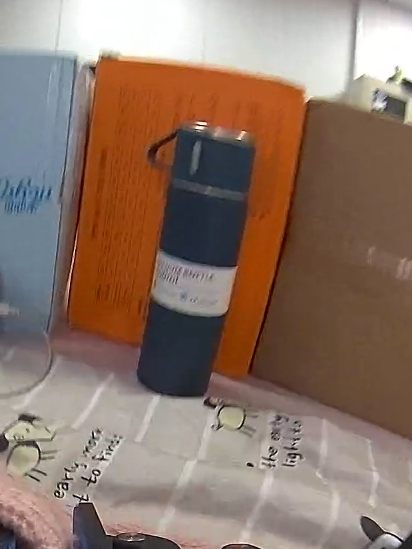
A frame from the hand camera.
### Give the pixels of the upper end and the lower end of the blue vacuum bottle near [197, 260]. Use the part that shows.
[216, 125] and [171, 396]

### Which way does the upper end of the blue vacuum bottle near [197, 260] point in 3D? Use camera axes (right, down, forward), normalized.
[0.18, -0.95, -0.26]

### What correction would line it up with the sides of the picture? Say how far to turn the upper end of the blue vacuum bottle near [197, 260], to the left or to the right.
turn it 9° to the left

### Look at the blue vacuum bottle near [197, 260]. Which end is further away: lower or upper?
the lower end

